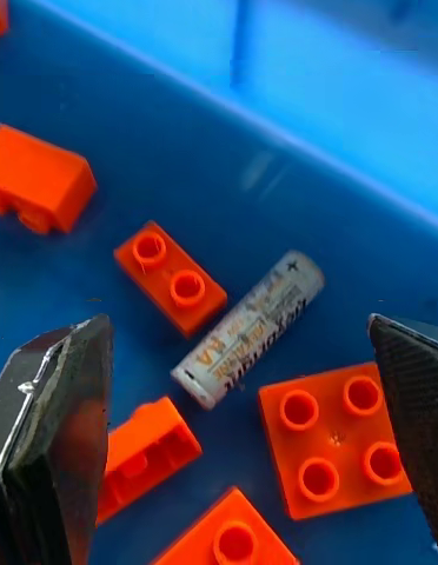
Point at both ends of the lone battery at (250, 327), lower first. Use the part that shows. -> (187, 392) and (313, 261)
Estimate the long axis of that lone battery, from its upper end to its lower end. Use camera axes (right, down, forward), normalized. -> (-0.68, 0.65, -0.34)
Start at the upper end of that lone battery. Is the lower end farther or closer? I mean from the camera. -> closer
